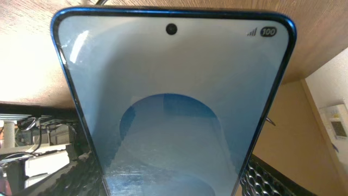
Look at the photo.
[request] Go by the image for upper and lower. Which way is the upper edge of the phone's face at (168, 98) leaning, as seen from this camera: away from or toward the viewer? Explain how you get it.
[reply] Normal (right, down, forward): [-0.03, 0.52, -0.86]
Result: Toward the viewer.
